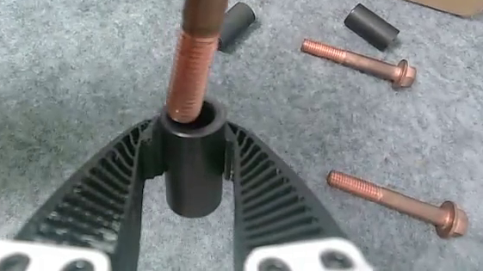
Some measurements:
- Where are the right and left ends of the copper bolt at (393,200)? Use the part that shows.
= (467,226) and (327,176)
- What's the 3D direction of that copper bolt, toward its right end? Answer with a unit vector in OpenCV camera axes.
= x=0.94, y=0.33, z=-0.06
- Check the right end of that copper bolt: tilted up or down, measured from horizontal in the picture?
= down
